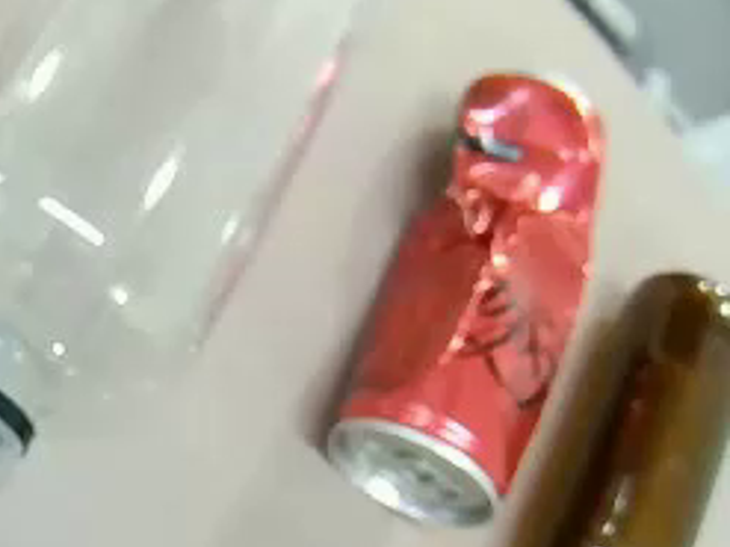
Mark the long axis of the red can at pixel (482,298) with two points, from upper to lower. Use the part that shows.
(541,76) and (404,515)

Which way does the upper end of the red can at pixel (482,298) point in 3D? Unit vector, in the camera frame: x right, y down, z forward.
(0.33, -0.83, 0.45)

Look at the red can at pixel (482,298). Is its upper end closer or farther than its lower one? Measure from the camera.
farther

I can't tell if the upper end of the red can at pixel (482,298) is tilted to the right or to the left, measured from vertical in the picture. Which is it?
to the right

